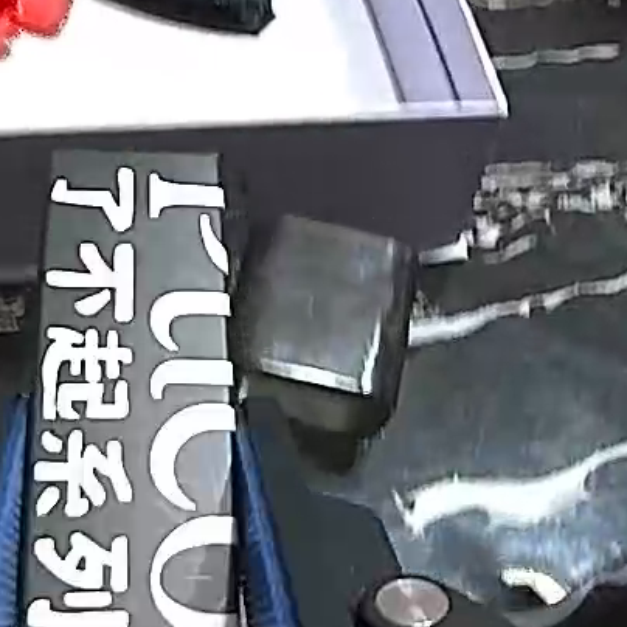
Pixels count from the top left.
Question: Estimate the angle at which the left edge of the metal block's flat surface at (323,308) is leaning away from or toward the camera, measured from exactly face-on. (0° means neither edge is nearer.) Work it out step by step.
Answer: Normal (right, down, forward): [0.17, -0.47, -0.86]
Result: Toward the camera by 12 degrees

